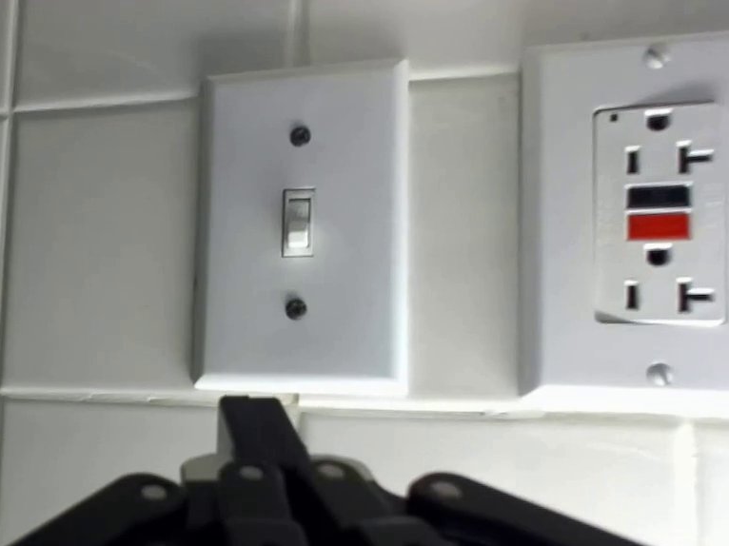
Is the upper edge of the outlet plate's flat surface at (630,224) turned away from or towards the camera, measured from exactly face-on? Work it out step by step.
Normal (right, down, forward): [0.05, -0.22, -0.97]
Result: away from the camera

